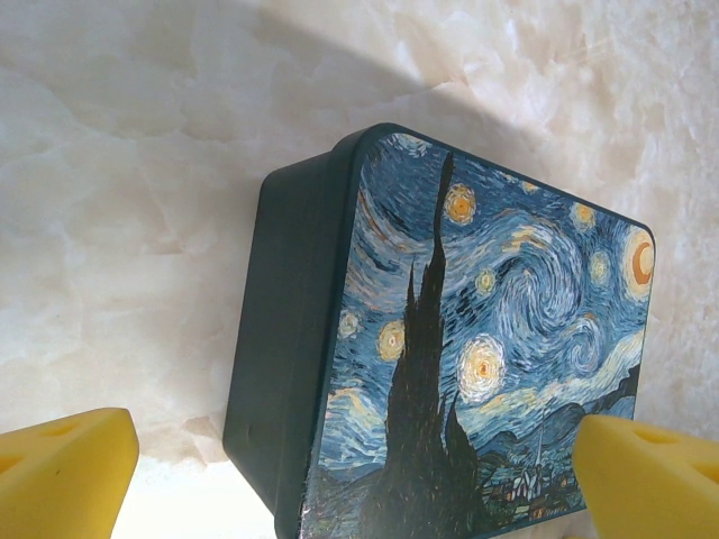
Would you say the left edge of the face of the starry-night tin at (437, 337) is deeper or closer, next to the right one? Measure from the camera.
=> Closer.
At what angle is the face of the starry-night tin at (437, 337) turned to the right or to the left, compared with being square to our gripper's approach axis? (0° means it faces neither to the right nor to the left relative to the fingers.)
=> 34° to the right.
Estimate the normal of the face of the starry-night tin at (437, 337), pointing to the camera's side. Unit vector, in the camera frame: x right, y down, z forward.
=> (0.55, 0.06, -0.84)
